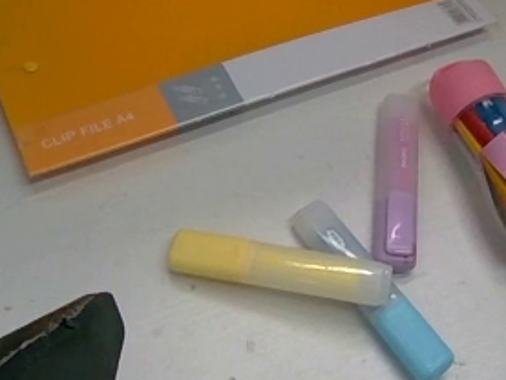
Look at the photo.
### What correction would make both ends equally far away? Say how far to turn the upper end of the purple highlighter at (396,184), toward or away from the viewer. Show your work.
Ends: upper (399,95); lower (393,272)
Axis, lower to upper (right, down, forward): x=0.13, y=-0.83, z=0.54
Result: turn it 35 deg toward the viewer

